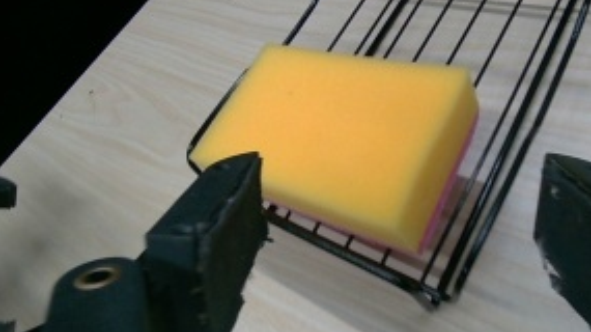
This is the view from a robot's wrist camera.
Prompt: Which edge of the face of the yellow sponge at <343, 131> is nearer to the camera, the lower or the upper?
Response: lower

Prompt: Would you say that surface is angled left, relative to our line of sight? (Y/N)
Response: Y

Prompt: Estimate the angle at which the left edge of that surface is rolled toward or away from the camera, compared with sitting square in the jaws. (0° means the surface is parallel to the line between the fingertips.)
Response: away by 22 degrees

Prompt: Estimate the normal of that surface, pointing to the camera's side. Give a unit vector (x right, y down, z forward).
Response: [-0.47, -0.45, -0.76]

